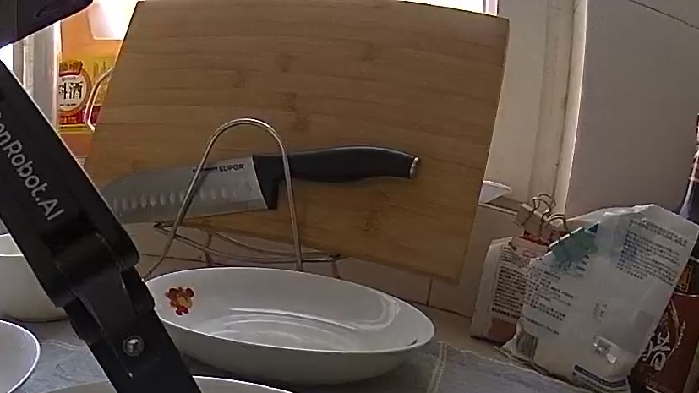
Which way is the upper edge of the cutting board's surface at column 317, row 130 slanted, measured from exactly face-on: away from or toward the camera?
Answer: Away.
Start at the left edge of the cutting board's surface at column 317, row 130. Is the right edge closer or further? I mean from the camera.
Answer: Closer.
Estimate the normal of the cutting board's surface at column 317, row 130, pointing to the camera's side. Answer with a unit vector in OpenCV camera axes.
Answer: (-0.23, -0.34, -0.91)
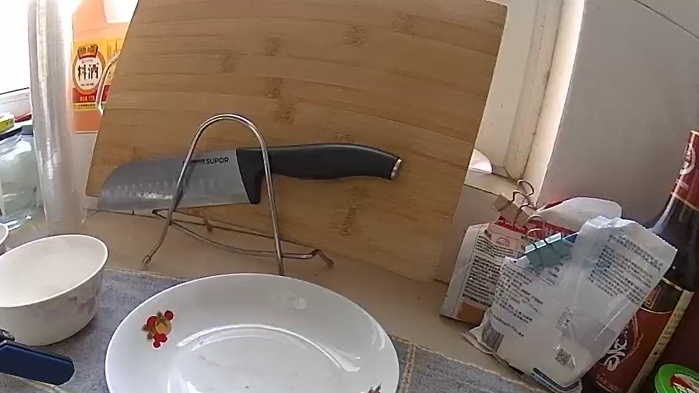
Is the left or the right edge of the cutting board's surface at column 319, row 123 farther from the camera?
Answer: The left edge.
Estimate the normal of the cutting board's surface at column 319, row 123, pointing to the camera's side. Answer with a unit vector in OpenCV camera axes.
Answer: (-0.24, -0.13, -0.96)
